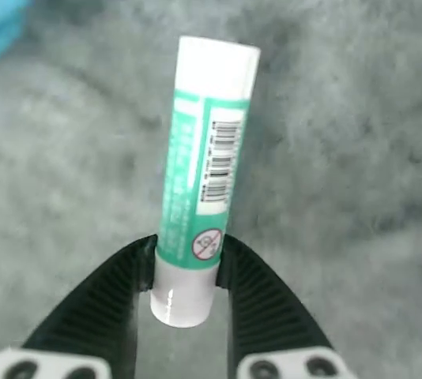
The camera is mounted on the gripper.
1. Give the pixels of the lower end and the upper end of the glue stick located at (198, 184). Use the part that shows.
(176, 327) and (221, 41)
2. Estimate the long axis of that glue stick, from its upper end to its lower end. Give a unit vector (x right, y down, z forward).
(-0.16, 0.91, 0.40)
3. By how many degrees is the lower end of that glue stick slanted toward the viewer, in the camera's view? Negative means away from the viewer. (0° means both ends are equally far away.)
-27
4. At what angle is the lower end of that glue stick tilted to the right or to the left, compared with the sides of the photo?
9 deg to the left.
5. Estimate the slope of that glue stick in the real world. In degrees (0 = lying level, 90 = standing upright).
3 deg.
